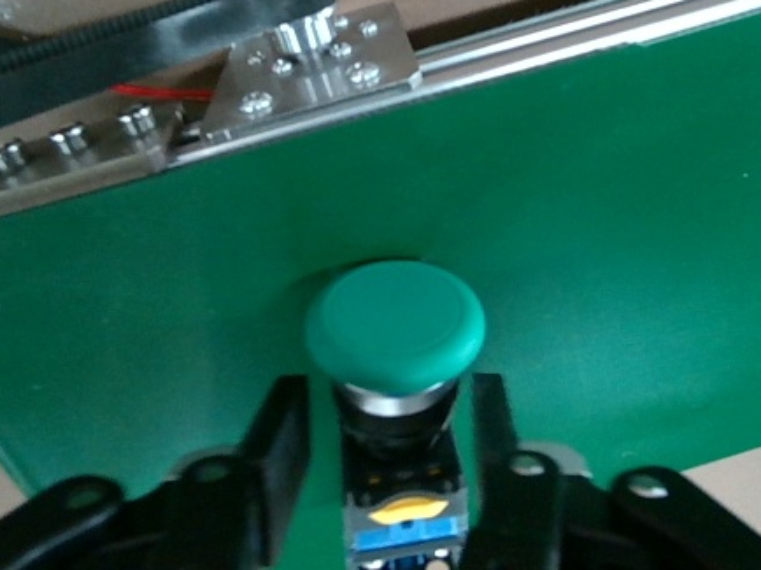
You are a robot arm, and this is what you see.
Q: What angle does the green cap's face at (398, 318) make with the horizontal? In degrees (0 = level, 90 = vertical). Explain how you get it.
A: Normal (right, down, forward): [-0.06, -0.74, -0.67]
Up: [0.09, 0.60, -0.80]
Result: 85°.
